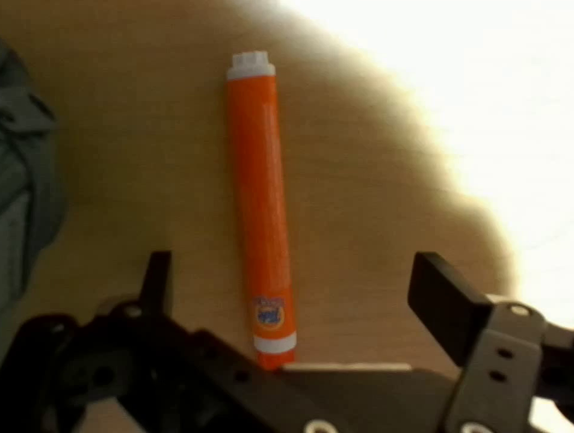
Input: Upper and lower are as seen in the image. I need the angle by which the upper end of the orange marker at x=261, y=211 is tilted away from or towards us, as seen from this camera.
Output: Towards by 16 deg
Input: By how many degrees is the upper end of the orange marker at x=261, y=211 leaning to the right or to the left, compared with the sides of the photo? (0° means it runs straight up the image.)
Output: Left by 6 deg
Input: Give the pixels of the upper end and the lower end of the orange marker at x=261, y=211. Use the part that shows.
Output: x=244, y=52 and x=278, y=369
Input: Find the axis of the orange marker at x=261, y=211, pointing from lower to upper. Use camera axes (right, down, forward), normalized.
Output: (-0.09, -0.96, -0.26)
